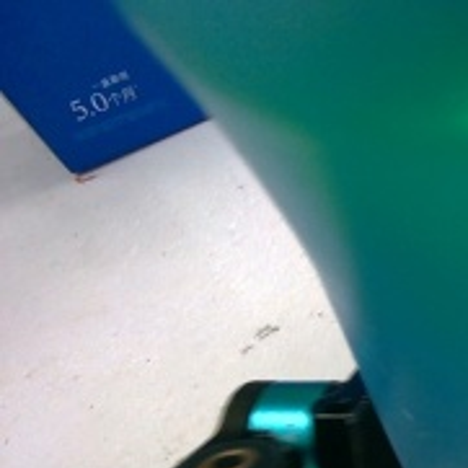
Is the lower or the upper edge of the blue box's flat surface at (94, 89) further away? lower
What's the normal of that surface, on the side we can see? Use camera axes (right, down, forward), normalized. x=0.28, y=0.36, z=-0.89
